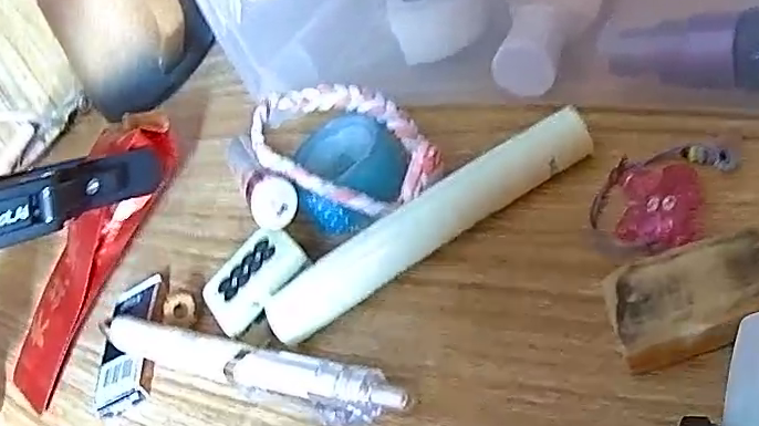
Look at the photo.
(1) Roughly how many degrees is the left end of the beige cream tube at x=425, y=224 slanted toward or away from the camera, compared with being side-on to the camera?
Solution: 1° away
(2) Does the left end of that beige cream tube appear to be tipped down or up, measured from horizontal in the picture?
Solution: down
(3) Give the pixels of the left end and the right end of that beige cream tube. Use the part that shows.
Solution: x=274, y=334 and x=585, y=124
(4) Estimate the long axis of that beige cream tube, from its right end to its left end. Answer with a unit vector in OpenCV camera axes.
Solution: [-0.84, 0.54, 0.06]
